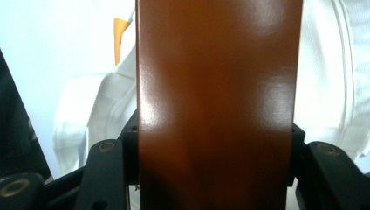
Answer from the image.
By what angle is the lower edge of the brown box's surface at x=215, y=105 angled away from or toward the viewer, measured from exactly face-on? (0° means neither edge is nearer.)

away from the viewer by 7 degrees

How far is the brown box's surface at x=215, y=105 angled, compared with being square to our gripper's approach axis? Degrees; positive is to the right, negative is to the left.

-2

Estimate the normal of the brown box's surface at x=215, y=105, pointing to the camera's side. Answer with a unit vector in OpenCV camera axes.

[-0.02, 0.12, -0.99]

